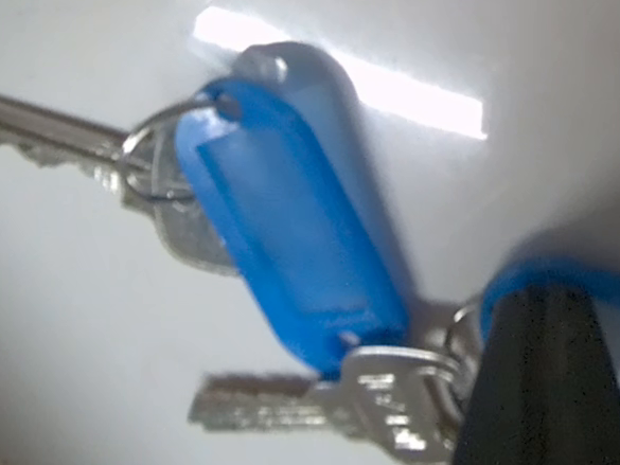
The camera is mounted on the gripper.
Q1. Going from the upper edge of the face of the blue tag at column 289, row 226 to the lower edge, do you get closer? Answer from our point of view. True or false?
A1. false

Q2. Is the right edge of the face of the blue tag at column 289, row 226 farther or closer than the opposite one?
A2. closer

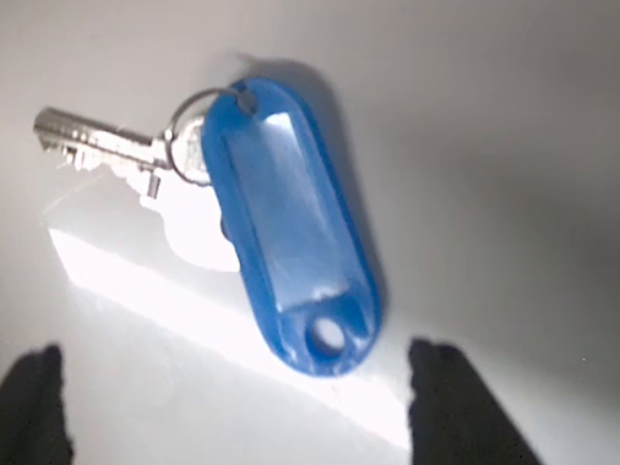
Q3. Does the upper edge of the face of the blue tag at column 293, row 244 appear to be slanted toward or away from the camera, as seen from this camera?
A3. toward the camera

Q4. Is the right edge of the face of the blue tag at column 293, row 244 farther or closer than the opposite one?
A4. closer

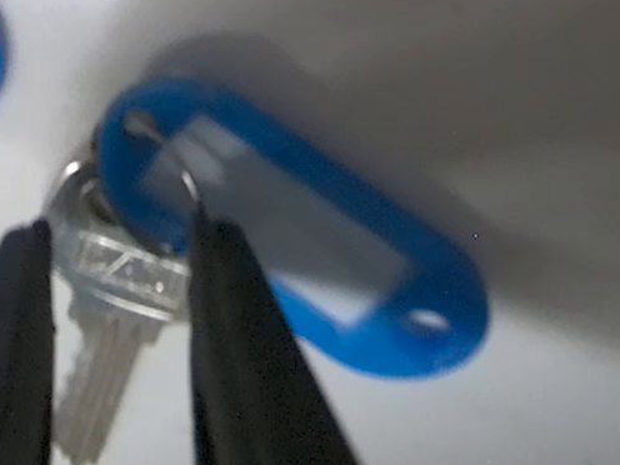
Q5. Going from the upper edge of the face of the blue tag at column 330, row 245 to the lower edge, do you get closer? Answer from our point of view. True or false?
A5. false

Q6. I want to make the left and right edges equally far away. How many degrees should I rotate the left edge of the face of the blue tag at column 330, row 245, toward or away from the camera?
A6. turn it 1 degree toward the camera

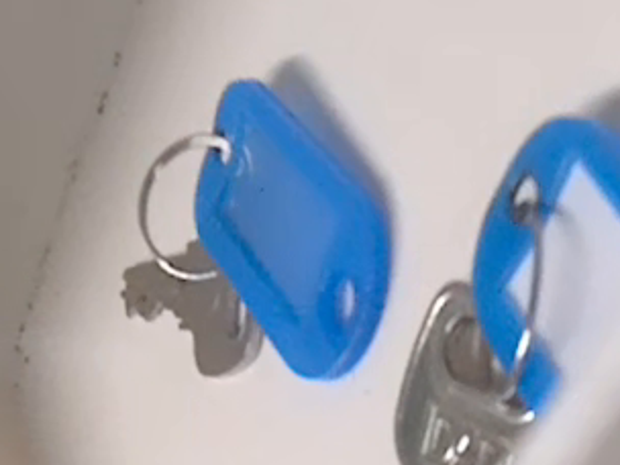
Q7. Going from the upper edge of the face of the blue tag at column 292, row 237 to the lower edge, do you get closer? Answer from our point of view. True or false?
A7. true

